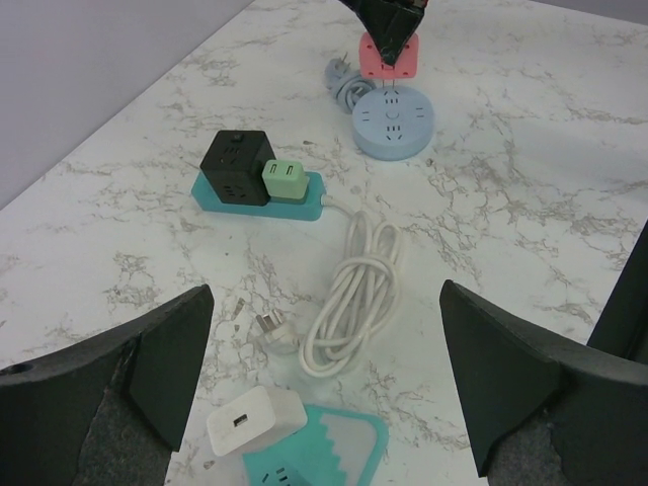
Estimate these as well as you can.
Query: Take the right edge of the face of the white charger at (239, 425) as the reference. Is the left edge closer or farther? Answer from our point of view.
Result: farther
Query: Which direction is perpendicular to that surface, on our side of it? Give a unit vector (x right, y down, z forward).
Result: x=-0.36, y=-0.38, z=-0.85
